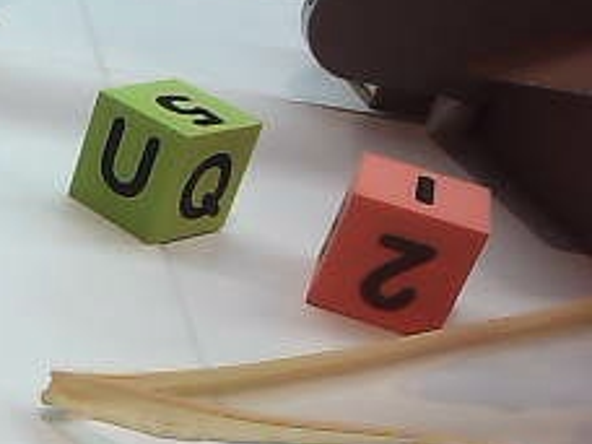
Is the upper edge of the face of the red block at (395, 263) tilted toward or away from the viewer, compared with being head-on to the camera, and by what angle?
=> toward the viewer by 24 degrees
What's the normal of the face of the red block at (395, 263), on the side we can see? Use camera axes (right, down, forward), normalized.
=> x=-0.11, y=0.37, z=-0.92
